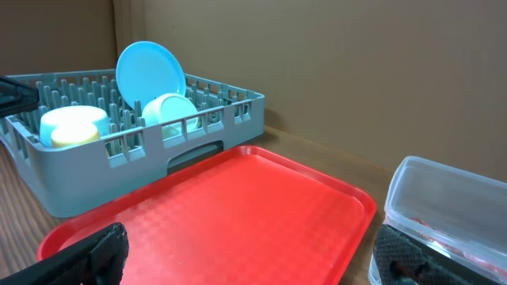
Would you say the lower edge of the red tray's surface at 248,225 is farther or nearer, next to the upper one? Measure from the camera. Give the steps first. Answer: Normal (right, down, forward): [0.09, -0.90, -0.42]
Result: Nearer.
